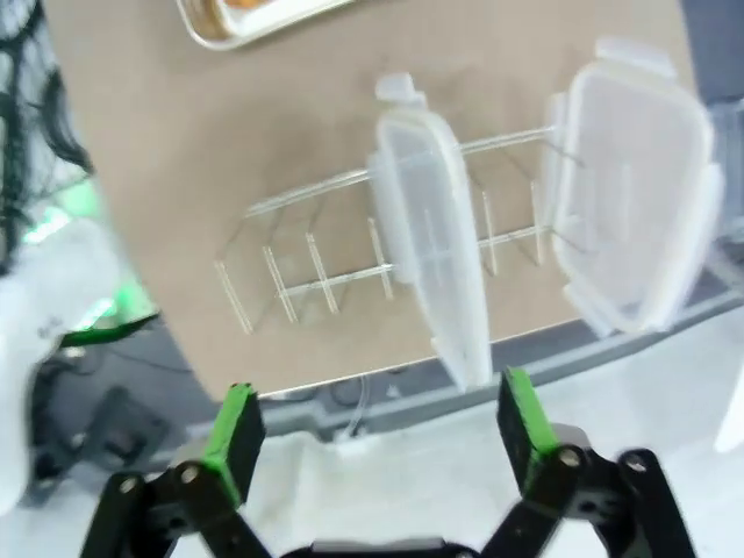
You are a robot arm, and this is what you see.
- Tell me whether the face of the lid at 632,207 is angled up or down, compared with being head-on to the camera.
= down
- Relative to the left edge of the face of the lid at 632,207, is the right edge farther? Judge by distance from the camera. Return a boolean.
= false
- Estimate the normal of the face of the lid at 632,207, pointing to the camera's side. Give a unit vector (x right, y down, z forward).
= (-0.98, 0.18, -0.10)
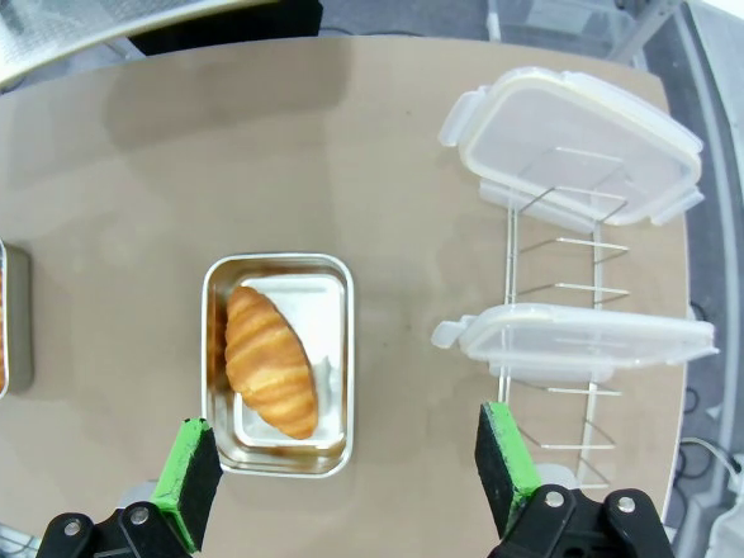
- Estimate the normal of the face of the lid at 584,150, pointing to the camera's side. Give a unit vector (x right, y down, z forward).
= (-0.21, 0.94, -0.27)
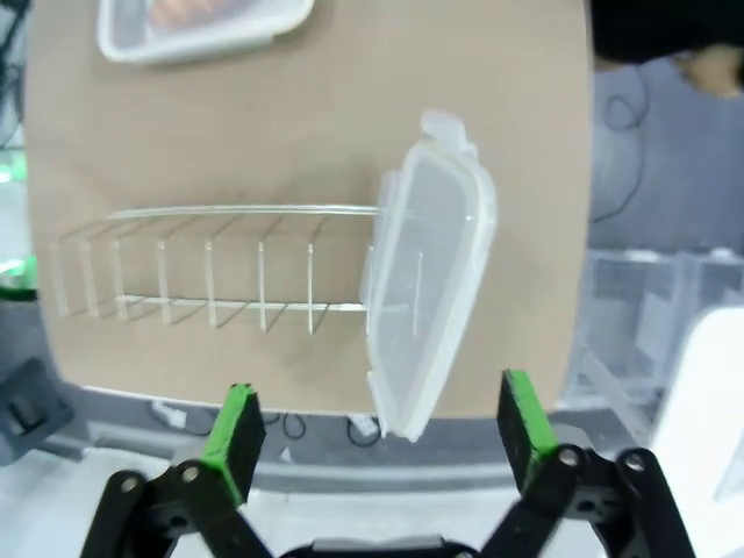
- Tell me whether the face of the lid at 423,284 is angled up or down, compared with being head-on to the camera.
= up
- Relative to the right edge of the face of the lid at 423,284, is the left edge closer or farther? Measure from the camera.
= farther
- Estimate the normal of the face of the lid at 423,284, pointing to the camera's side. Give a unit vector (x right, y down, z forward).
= (-0.97, -0.11, -0.21)
